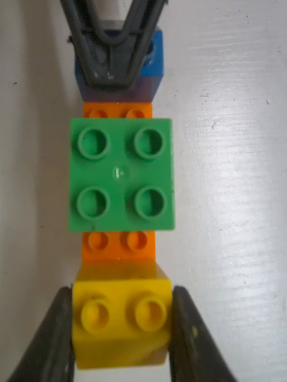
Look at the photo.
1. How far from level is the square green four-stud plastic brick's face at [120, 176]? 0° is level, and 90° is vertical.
4 degrees
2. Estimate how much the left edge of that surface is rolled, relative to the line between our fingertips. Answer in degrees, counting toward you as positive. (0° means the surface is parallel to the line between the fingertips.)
-1
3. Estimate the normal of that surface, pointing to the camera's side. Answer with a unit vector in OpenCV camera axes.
(0.06, 0.01, -1.00)
